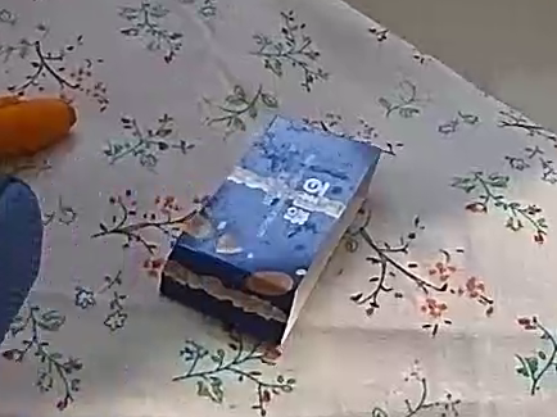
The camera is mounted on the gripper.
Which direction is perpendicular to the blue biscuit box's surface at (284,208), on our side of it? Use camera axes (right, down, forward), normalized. [-0.01, -0.64, -0.76]
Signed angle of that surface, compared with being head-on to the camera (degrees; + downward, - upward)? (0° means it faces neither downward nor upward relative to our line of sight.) -40
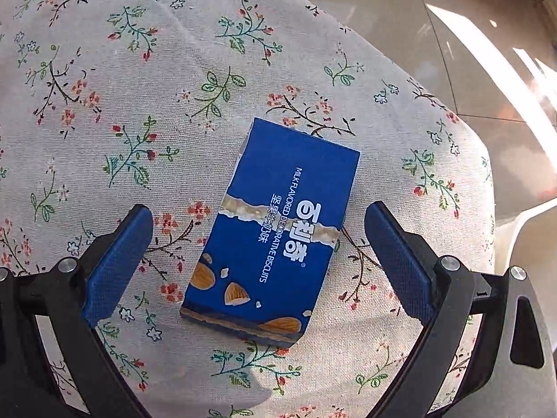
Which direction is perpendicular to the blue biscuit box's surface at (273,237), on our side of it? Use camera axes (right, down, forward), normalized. [0.12, -0.10, -0.99]
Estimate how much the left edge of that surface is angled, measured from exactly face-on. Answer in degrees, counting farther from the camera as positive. -6
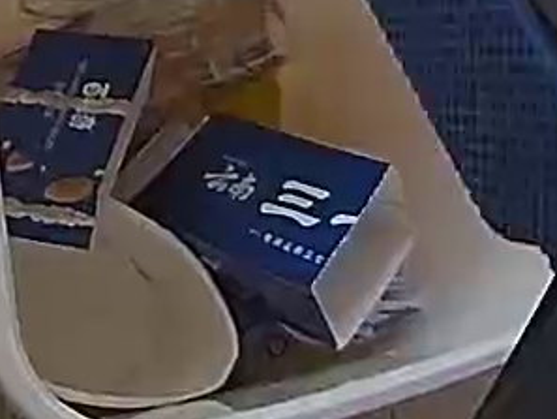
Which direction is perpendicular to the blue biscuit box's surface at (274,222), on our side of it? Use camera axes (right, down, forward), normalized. [-0.39, -0.51, -0.77]
